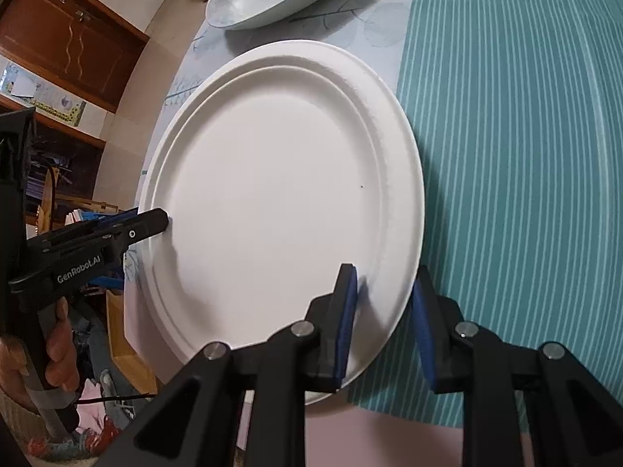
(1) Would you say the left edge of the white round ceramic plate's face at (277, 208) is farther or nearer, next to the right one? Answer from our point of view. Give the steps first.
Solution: Normal (right, down, forward): [-0.49, -0.05, -0.87]
Result: Farther.
